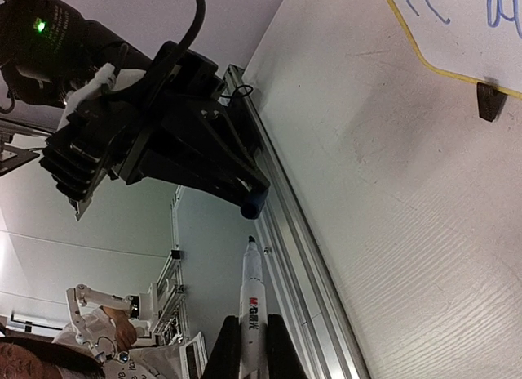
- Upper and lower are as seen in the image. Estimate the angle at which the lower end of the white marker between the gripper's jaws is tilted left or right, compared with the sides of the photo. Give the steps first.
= Ends: lower <253, 378>; upper <253, 237>
Result: 0 deg
